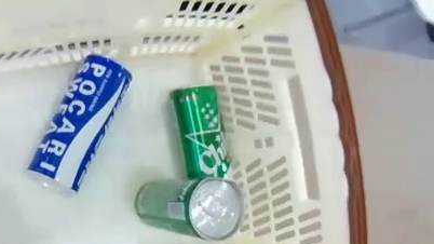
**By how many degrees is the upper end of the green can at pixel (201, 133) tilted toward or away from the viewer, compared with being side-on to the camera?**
away by 5 deg

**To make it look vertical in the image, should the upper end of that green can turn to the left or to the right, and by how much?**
turn it right by 12 deg

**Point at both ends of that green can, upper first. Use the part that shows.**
(191, 87) and (210, 178)

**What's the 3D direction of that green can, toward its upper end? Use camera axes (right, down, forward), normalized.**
(-0.19, -0.98, 0.11)

